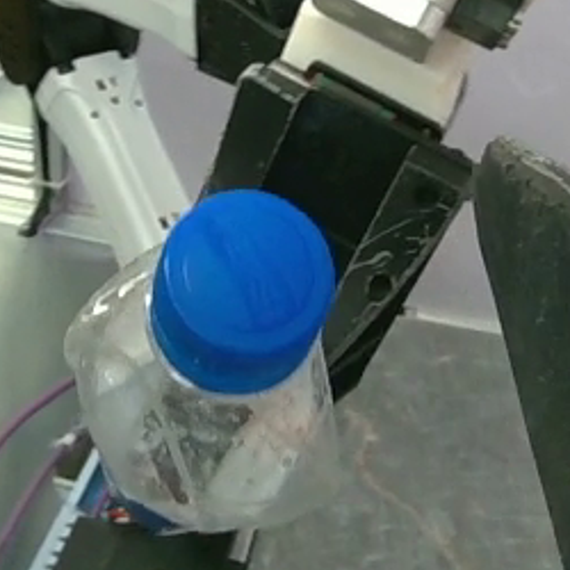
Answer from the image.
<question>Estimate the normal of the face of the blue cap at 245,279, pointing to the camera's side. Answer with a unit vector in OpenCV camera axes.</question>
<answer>[0.02, -0.32, -0.95]</answer>
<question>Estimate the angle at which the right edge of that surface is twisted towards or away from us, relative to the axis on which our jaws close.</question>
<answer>Towards us by 2°</answer>
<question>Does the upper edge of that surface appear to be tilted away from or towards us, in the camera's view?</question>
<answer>Away from us</answer>
